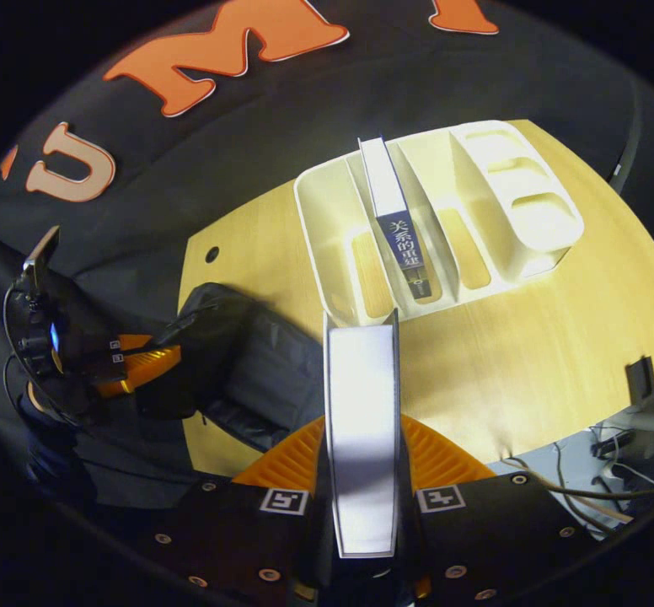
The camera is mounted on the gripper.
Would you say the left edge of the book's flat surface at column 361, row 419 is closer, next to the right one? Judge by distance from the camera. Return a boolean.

False

